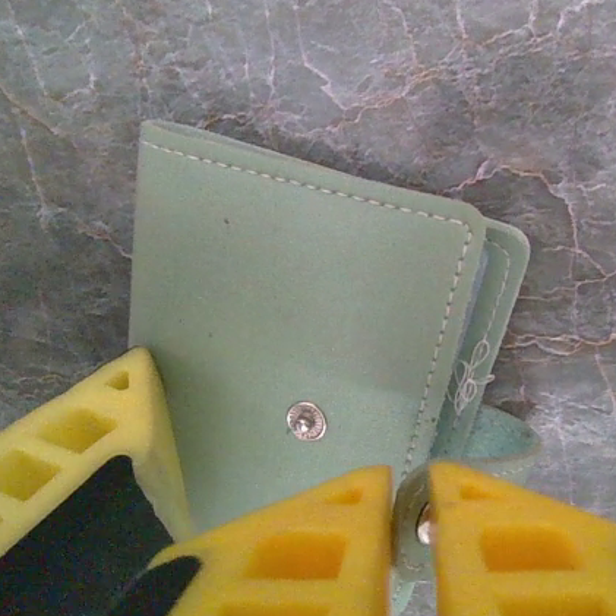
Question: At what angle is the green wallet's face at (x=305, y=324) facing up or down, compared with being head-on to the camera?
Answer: down by 22 degrees

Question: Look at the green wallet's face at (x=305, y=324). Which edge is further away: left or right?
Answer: left

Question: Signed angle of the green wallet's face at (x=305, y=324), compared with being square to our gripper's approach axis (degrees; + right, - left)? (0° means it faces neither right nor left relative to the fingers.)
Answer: -12

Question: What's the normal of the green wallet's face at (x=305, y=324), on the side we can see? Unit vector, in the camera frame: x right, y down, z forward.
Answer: [-0.37, 0.32, -0.87]

